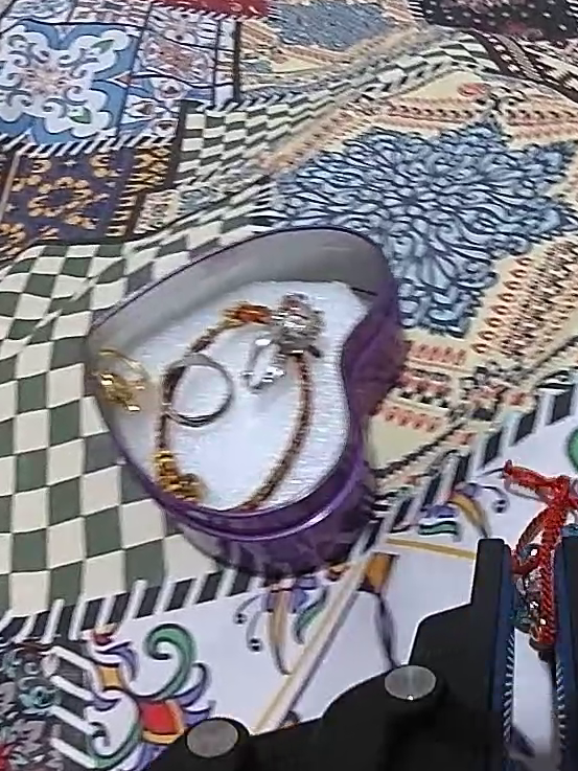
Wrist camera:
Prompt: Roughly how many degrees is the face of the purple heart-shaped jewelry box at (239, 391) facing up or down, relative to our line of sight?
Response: 34 degrees up

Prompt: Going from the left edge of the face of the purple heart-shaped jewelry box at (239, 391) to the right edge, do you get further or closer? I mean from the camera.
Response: closer

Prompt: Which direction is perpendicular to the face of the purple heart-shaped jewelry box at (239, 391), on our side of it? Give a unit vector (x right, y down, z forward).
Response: (-0.25, -0.54, -0.81)

